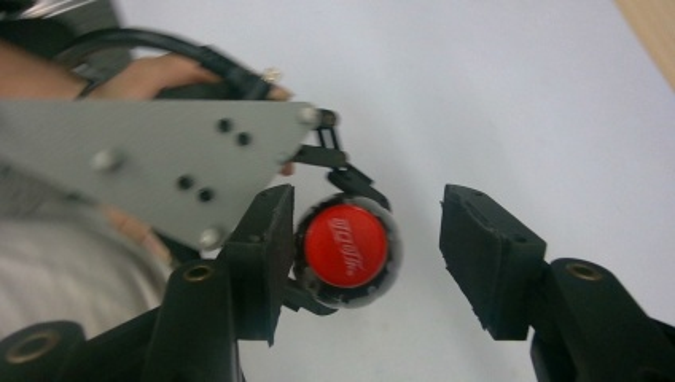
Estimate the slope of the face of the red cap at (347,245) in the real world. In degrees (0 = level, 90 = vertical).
9°
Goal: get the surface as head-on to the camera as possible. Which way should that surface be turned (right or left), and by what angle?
turn it left by 2°
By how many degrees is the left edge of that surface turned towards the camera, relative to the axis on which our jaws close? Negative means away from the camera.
0
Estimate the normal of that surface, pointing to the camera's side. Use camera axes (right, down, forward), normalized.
[0.01, -0.02, -1.00]
